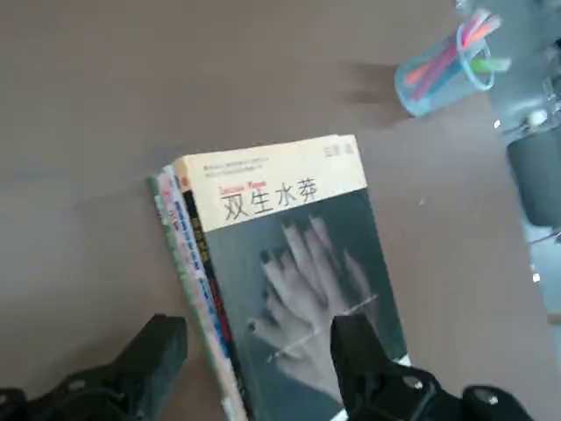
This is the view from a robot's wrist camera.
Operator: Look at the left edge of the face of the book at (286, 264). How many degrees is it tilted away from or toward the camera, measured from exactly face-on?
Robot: 36 degrees toward
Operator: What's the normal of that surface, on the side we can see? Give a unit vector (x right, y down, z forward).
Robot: [0.58, -0.17, -0.80]
